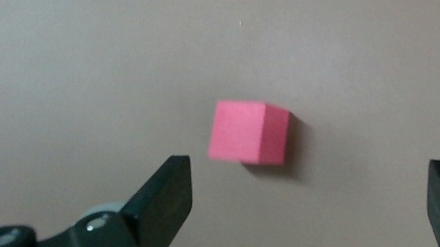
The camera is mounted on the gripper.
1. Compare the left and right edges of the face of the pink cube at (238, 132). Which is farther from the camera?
The left edge
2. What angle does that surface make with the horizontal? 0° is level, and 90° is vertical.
0°
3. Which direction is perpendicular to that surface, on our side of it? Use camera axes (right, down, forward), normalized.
(-0.55, -0.12, -0.82)
